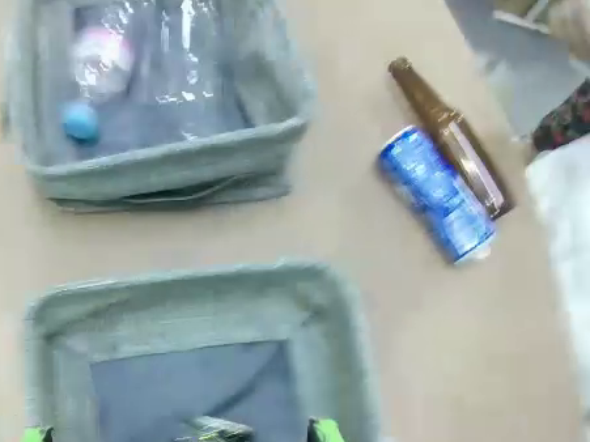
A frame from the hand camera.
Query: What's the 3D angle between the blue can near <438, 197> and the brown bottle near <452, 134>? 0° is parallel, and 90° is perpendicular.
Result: 14 degrees
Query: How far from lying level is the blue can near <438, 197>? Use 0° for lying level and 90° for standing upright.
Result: 2 degrees
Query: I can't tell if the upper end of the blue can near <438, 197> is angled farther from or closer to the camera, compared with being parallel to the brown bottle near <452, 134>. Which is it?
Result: closer
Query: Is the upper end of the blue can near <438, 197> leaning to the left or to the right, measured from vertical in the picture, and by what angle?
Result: left by 37 degrees
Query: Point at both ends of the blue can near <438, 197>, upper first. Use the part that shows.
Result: <392, 138> and <481, 258>
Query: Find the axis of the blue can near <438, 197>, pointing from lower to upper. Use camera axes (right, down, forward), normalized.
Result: (-0.61, -0.78, 0.12)
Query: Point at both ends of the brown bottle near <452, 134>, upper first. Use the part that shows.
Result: <392, 62> and <506, 212>
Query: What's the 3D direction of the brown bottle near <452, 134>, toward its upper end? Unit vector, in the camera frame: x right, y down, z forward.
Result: (-0.49, -0.81, 0.32)
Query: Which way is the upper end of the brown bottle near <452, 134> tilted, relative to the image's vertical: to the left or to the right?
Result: left
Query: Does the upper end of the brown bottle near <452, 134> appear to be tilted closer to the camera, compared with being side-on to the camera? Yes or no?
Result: no
